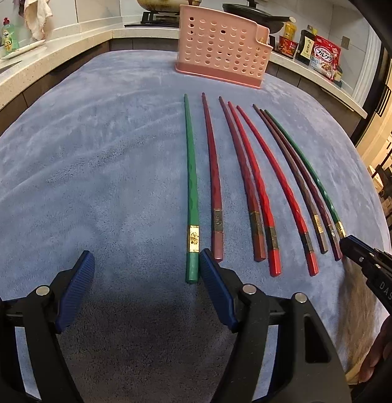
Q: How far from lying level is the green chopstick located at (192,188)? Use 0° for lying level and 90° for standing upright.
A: 0°
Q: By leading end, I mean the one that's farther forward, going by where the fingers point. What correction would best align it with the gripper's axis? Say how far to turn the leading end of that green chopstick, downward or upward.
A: turn it downward by 42°
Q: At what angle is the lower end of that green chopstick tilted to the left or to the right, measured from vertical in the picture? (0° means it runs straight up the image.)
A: to the right by 2°
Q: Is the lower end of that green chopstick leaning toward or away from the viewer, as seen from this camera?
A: toward the viewer
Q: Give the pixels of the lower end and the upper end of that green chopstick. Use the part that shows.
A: (192,283) and (185,94)
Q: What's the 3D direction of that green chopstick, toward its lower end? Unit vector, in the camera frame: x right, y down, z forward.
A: (0.03, 0.84, -0.55)
